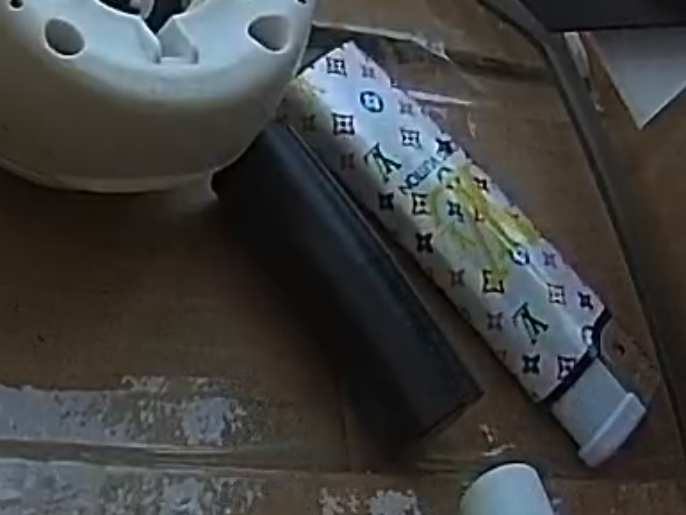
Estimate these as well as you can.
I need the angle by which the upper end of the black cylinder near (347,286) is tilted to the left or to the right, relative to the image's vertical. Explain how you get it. Ends: upper (245,148); lower (441,429)
Result: 35 degrees left.
